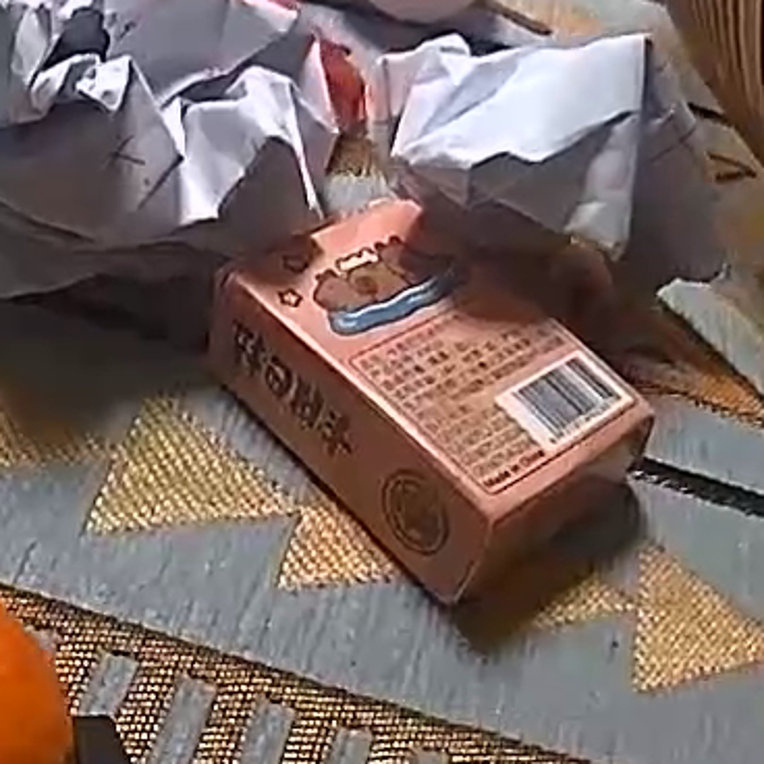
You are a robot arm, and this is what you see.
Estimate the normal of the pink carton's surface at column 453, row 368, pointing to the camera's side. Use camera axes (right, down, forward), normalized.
(0.25, -0.71, -0.66)

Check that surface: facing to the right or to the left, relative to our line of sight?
Right.

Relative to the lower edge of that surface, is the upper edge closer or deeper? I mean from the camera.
Deeper.

